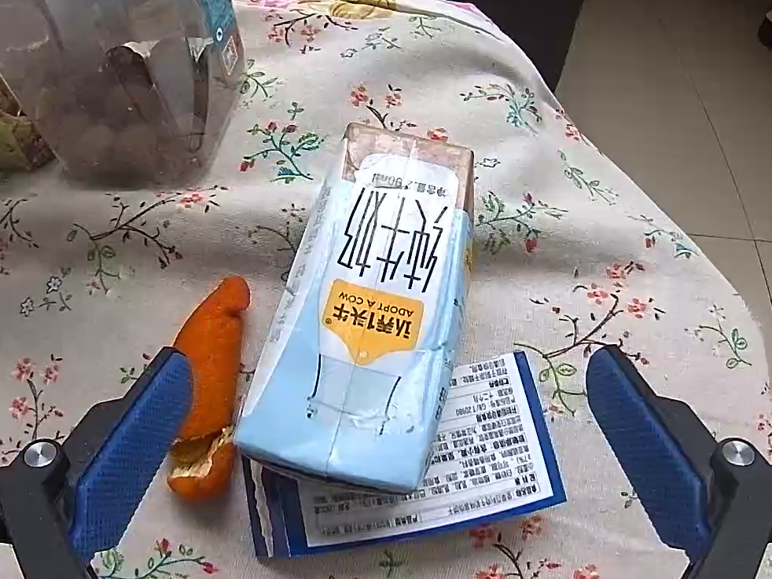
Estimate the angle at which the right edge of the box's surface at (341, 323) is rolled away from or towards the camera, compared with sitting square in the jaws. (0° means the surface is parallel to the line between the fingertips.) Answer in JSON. {"direction": "away", "degrees": 8}
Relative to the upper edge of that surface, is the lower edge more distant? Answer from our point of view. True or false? false
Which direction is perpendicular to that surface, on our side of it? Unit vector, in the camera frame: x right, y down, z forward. x=0.13, y=-0.42, z=-0.90
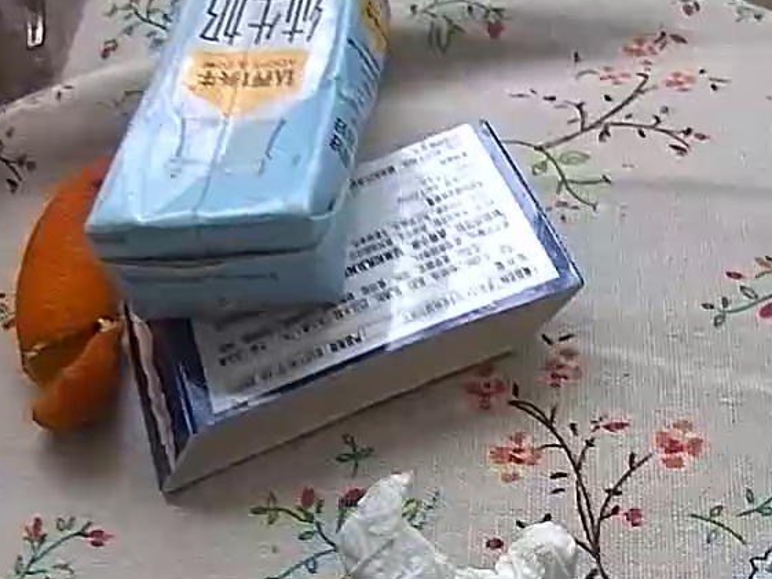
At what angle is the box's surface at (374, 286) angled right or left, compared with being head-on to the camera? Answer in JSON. {"direction": "left", "degrees": 15}
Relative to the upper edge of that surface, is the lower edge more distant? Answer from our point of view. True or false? false
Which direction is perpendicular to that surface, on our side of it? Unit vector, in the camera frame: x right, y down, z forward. x=-0.20, y=-0.57, z=-0.80
